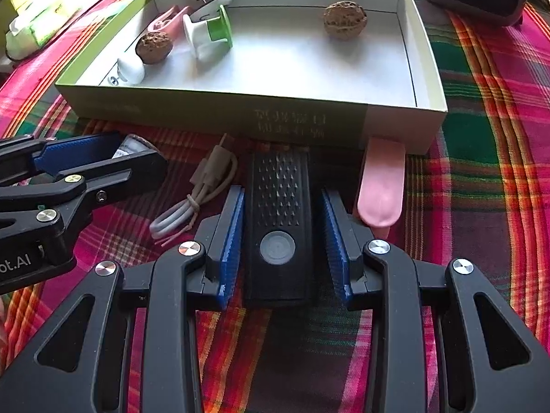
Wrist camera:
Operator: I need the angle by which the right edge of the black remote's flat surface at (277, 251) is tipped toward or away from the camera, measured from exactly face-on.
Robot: 3 degrees toward.
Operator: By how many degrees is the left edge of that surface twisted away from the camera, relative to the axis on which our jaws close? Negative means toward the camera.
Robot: 2
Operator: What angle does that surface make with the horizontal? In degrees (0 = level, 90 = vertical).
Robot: 6 degrees.
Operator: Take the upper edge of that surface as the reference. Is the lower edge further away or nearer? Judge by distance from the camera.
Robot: Nearer.
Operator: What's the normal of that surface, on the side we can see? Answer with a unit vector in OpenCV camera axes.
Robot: [-0.05, -0.30, -0.95]
